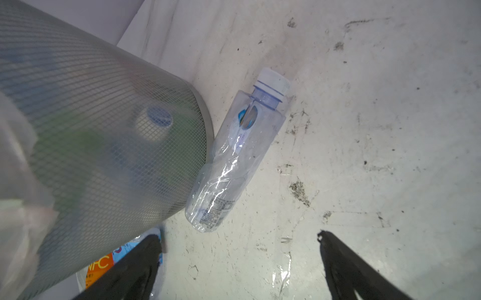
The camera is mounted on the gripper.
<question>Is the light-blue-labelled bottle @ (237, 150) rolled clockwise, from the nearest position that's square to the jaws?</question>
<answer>yes</answer>
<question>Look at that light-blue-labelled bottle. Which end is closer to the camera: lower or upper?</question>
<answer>the upper end</answer>
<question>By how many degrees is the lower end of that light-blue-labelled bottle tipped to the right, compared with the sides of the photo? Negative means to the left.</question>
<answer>-28</answer>
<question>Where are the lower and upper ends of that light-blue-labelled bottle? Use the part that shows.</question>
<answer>(196, 229) and (278, 73)</answer>
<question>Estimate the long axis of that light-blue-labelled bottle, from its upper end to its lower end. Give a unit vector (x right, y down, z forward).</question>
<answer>x=-0.48, y=0.84, z=0.26</answer>
